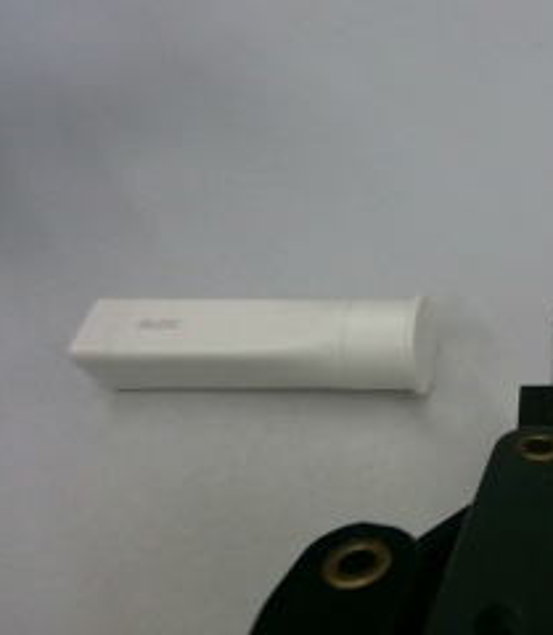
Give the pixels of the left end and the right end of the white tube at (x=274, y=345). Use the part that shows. (x=70, y=347) and (x=435, y=344)
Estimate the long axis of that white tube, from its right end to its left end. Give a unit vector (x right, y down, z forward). [-0.90, 0.01, 0.44]
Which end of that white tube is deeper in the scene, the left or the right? The left end
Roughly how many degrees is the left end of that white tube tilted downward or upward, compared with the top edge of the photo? 0°
